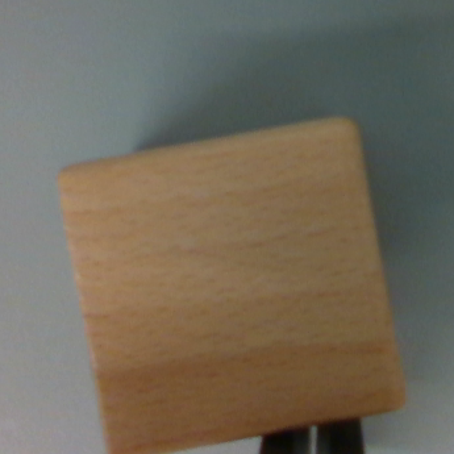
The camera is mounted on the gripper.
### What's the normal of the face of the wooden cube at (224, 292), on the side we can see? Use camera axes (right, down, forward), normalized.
[-0.11, 0.11, -0.99]

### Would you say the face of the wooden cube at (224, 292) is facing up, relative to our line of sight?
no

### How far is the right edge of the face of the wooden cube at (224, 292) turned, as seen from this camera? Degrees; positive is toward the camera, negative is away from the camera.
6

